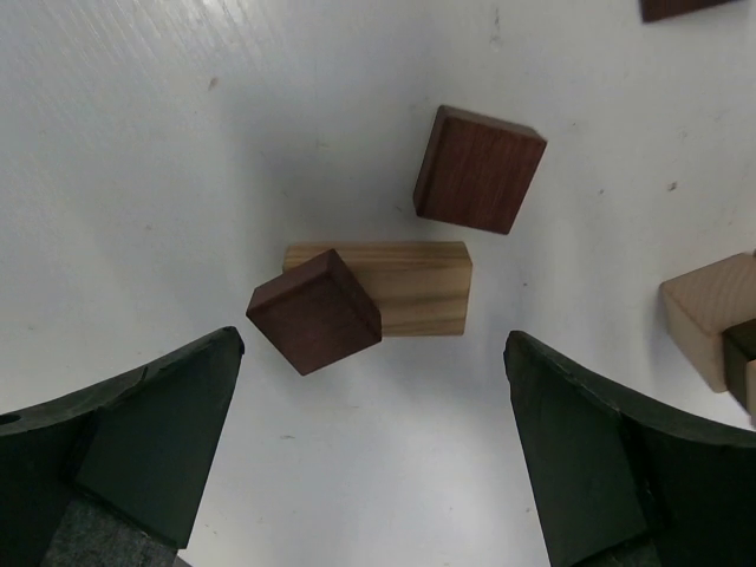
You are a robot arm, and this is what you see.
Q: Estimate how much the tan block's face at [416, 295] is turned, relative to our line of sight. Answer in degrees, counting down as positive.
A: 33
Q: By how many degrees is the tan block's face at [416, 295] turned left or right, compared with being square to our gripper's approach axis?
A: right by 5 degrees
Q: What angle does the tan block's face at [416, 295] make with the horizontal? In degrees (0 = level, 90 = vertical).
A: 3 degrees
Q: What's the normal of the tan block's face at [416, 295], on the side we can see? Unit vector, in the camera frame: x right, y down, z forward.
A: x=0.06, y=0.52, z=-0.85
